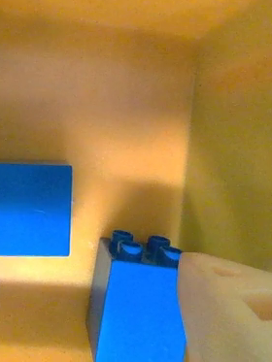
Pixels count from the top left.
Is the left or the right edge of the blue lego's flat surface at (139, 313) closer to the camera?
Left.

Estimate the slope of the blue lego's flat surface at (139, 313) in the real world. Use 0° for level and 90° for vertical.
5 degrees.

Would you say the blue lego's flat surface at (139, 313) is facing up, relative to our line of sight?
No.

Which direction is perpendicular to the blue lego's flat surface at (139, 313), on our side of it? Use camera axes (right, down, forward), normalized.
(0.17, 0.15, -0.97)

